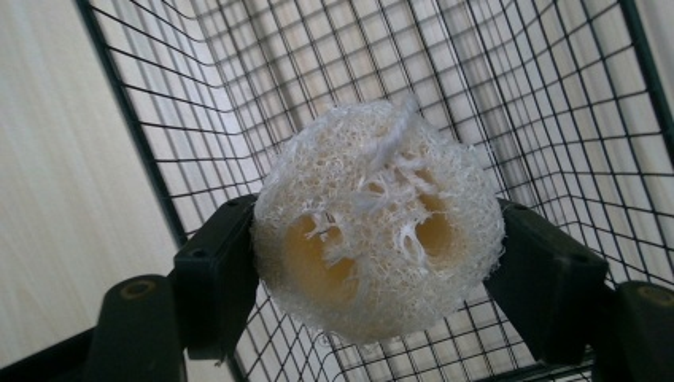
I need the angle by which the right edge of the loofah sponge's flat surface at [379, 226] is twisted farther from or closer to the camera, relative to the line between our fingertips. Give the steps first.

Normal (right, down, forward): (-0.06, 0.28, -0.96)
Line between the fingertips: (1.00, 0.01, 0.01)
Result: Closer by 4°

